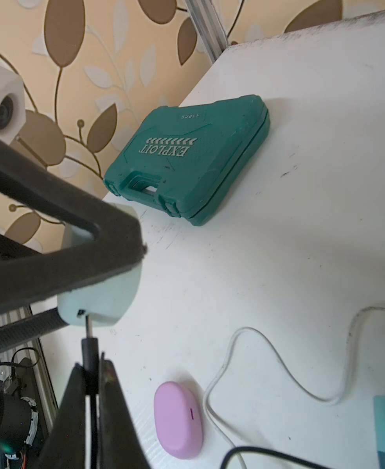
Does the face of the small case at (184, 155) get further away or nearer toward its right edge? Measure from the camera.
nearer
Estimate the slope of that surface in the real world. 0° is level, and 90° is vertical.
1 degree
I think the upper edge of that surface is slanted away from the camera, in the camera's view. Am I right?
yes
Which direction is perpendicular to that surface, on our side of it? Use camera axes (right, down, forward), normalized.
(-0.42, -0.52, -0.74)
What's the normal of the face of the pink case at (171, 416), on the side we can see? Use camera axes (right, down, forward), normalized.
(-0.45, -0.47, -0.76)
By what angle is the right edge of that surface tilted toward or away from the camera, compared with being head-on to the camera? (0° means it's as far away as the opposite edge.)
30 degrees toward
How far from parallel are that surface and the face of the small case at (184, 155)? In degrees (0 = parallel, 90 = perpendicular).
4 degrees
